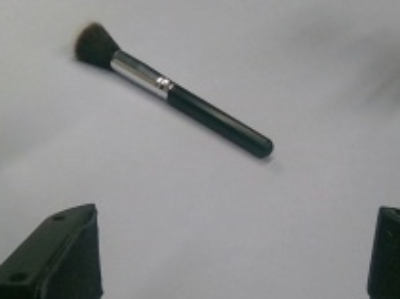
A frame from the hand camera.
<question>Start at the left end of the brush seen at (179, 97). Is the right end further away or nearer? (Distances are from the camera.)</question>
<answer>nearer</answer>
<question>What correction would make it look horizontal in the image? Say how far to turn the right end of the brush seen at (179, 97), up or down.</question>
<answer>turn it 31 degrees up</answer>
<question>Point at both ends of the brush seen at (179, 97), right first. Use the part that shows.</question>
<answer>(270, 152) and (79, 37)</answer>
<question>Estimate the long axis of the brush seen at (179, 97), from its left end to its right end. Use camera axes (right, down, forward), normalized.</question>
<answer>(0.82, 0.50, -0.29)</answer>
